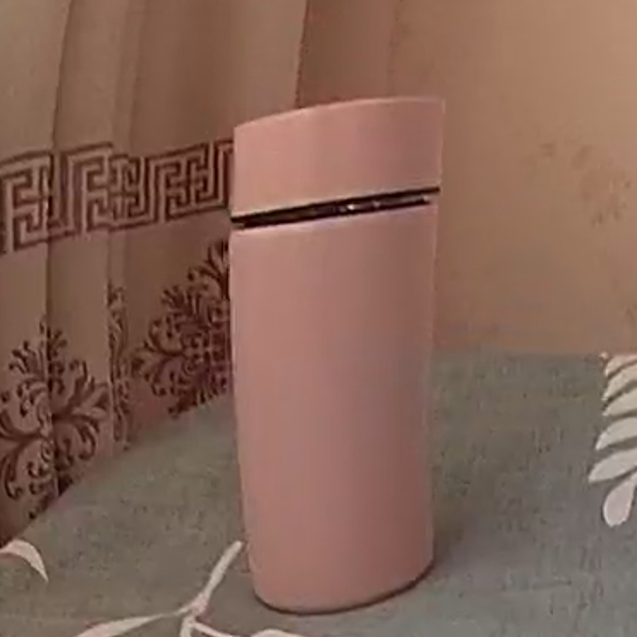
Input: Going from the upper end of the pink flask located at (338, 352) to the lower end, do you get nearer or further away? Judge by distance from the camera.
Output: further away
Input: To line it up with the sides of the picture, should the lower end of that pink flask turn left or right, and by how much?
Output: 0°
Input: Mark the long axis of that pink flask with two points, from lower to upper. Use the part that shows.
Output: (352, 607) and (348, 101)
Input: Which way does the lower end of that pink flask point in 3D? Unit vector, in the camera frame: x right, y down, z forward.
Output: (0.08, 0.98, 0.16)
